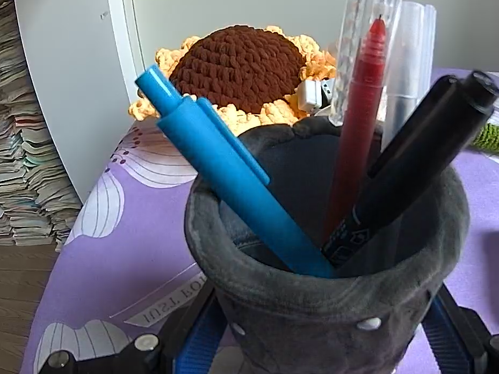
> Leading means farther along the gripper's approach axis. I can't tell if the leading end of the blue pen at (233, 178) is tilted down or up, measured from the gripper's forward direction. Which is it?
Down
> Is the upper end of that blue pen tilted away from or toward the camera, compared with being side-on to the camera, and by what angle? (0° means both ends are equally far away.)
Toward by 24 degrees
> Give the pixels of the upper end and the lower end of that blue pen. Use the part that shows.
(146, 70) and (327, 281)
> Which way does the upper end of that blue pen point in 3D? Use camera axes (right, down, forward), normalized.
x=-0.60, y=-0.70, z=-0.38
